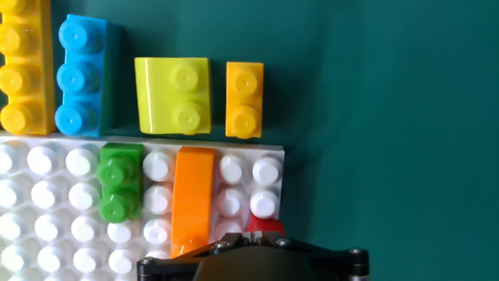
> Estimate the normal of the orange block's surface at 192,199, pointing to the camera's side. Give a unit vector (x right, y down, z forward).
[0.02, 0.03, -1.00]
